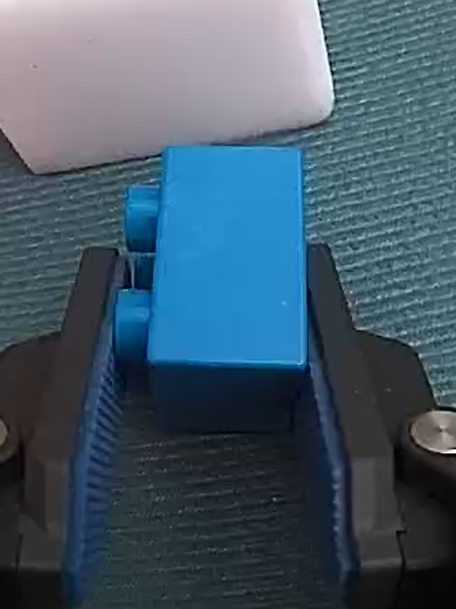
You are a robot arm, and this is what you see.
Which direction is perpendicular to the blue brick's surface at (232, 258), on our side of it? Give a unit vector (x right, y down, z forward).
x=0.06, y=-0.39, z=-0.92

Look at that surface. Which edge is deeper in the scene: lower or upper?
upper

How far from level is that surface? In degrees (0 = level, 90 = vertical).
17 degrees

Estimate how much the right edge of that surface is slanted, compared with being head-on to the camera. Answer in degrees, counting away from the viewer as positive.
4

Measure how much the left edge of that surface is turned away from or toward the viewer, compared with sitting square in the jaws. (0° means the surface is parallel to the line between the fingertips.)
toward by 1 degree

